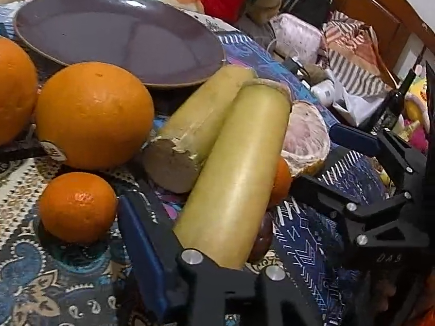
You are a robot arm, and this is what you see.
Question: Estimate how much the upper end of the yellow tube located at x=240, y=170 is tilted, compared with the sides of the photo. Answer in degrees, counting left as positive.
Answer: -18

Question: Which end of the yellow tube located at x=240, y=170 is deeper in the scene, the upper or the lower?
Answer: upper

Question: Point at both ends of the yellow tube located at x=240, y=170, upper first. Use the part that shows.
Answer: x=263, y=78 and x=204, y=258

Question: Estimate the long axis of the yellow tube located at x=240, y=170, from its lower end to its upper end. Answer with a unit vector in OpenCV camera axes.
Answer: x=0.31, y=-0.78, z=0.54

